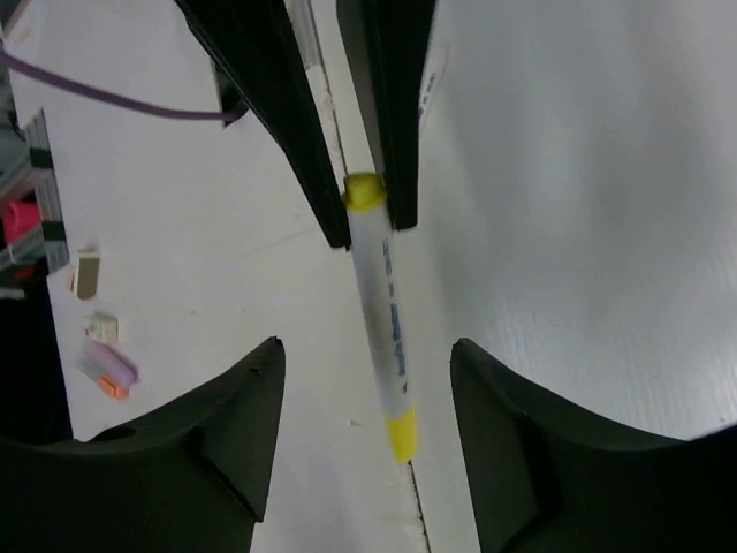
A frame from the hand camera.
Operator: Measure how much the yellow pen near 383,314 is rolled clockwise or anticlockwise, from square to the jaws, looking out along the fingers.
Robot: 8° anticlockwise
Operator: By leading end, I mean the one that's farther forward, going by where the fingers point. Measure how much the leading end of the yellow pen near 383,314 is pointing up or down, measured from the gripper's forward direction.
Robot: 74° up
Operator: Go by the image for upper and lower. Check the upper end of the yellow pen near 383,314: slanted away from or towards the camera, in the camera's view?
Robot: towards
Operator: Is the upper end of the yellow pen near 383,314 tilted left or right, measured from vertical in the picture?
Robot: left
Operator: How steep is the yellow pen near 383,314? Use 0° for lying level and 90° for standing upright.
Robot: 28°
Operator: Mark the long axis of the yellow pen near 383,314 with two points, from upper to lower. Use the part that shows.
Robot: 360,173 and 408,462
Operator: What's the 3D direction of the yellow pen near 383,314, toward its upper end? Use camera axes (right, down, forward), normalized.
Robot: [-0.15, -0.84, -0.53]
